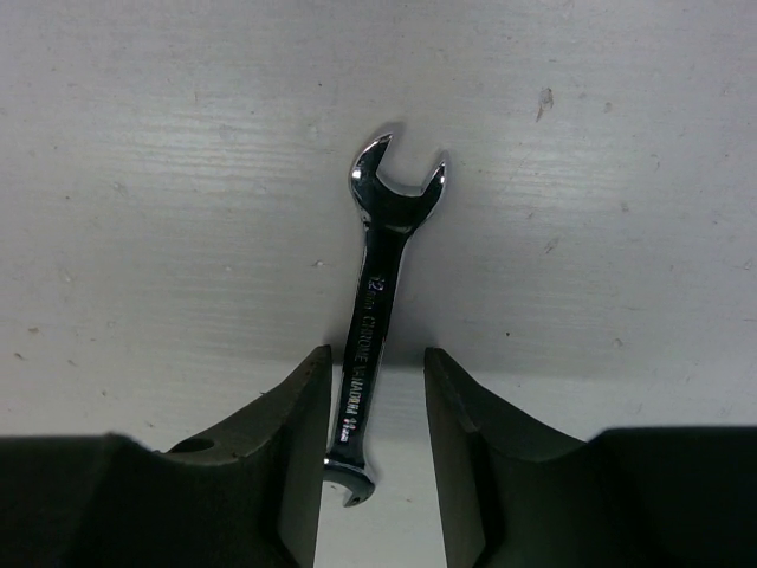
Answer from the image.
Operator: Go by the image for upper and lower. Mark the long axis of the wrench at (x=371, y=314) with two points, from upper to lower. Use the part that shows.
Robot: (x=406, y=132) and (x=335, y=504)
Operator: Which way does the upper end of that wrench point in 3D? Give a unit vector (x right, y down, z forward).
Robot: (0.16, -0.85, -0.51)
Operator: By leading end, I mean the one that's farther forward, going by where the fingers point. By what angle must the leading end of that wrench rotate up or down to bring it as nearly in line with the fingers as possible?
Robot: Turn it 73 deg down.
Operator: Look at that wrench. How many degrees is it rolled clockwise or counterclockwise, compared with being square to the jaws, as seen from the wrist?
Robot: 10 deg clockwise.
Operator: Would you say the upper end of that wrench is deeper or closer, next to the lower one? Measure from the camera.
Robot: Closer.
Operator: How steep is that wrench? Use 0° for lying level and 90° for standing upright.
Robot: 1 deg.
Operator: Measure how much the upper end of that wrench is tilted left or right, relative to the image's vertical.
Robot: 11 deg right.
